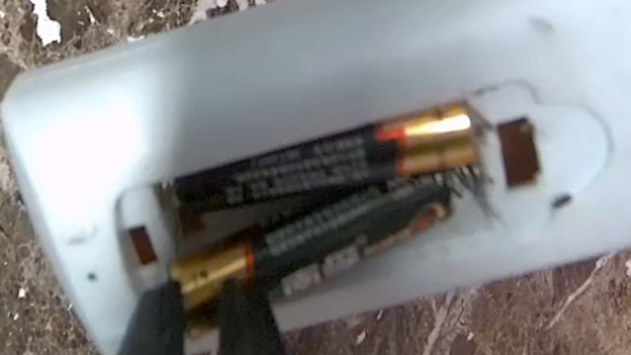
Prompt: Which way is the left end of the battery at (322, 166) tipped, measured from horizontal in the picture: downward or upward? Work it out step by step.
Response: Ends: left (174, 199); right (476, 133)
Result: Down.

